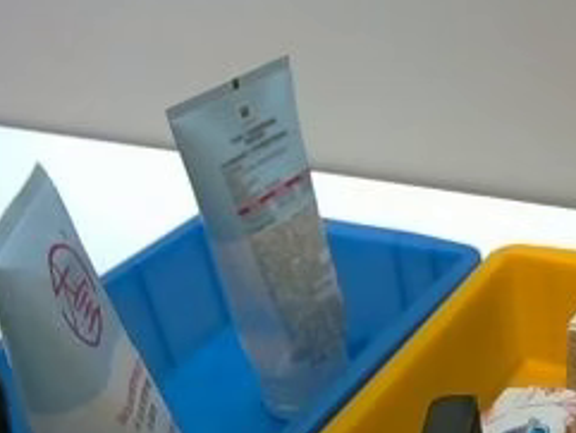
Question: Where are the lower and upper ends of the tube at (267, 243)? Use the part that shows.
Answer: (313, 411) and (219, 66)

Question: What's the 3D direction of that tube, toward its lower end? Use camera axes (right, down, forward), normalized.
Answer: x=0.22, y=0.96, z=0.19

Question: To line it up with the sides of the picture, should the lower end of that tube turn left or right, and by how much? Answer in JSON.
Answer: {"turn": "left", "degrees": 15}

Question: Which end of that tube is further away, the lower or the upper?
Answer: lower

